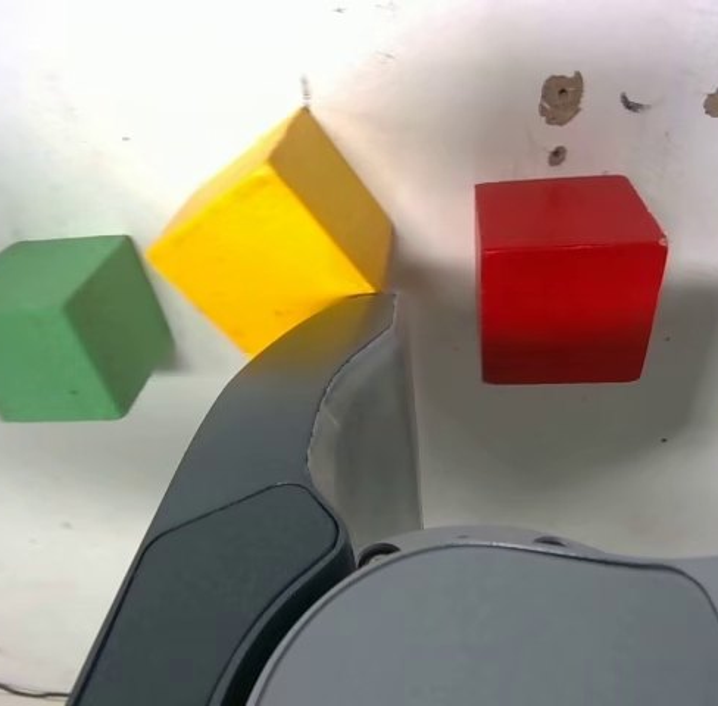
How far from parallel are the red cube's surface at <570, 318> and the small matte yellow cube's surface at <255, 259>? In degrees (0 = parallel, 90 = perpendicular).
0 degrees
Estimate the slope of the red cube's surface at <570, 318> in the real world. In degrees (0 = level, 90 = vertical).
1 degree
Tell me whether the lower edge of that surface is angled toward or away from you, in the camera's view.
away from me
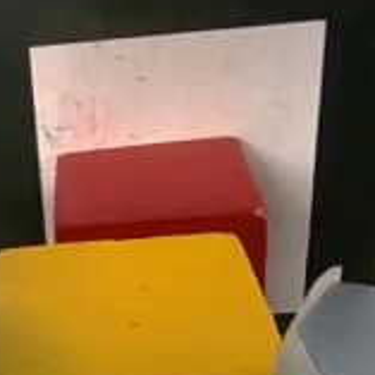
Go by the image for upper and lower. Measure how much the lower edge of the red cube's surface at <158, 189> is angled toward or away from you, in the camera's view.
65 degrees toward me
